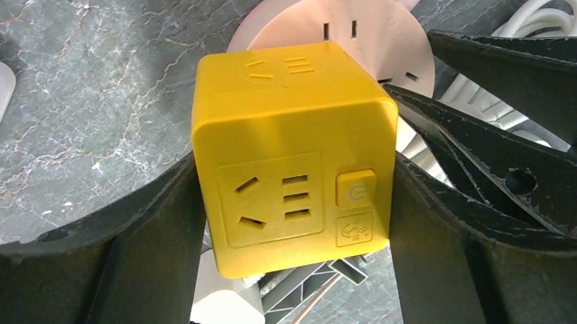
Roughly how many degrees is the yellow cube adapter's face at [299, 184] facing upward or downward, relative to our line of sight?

34° downward

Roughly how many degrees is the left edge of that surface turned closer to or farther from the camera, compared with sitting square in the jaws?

11° closer to the camera

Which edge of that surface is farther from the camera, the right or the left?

The right edge

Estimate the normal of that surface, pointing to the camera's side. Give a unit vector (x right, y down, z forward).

[0.17, 0.50, -0.85]

